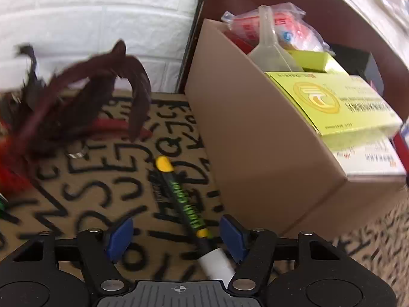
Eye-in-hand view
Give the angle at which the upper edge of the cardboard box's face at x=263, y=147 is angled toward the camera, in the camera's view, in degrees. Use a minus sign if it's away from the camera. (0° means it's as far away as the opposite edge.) -4
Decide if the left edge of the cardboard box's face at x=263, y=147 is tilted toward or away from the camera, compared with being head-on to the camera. Away from the camera.
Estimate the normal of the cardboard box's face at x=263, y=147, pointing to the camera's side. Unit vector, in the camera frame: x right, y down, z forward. x=-0.93, y=-0.02, z=-0.37
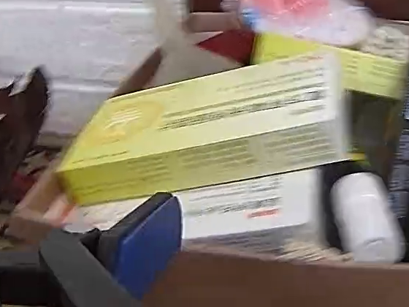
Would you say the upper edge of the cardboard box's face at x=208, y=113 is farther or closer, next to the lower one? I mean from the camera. Farther.
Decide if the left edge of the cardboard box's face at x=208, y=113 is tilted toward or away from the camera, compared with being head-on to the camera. Away from the camera.
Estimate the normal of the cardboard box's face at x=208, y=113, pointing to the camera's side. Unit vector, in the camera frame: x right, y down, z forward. x=-0.29, y=-0.81, z=-0.50
